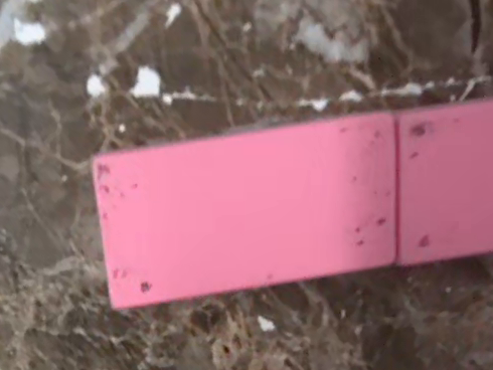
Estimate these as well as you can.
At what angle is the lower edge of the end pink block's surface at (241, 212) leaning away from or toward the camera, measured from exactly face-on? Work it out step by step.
Normal (right, down, forward): [0.25, 0.09, -0.96]
Result: Away from the camera by 7 degrees.
